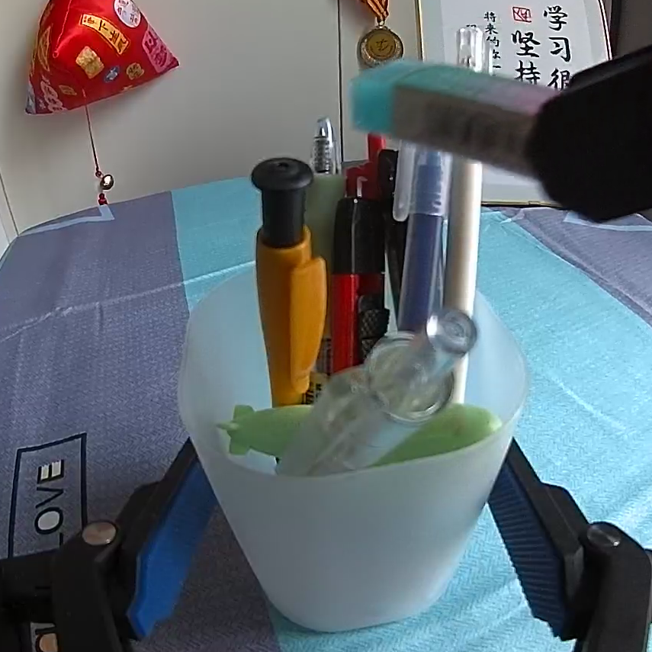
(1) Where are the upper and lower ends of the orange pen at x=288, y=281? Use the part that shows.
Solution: x=283, y=157 and x=297, y=405
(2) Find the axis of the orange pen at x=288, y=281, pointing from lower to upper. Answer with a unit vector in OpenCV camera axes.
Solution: (0.00, -0.74, -0.67)
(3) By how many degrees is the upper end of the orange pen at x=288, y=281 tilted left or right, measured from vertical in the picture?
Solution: Left by 3°.
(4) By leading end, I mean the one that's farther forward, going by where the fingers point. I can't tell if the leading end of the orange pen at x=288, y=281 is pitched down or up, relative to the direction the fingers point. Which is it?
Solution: Down.
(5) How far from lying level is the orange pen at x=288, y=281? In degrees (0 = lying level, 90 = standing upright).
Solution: 84°.
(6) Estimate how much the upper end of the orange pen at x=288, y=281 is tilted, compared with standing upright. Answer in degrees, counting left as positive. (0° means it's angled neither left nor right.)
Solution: -2
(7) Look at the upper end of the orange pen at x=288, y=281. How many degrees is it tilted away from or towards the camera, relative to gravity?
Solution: Towards by 5°.
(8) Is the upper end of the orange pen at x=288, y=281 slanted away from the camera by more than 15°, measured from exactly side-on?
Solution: No.
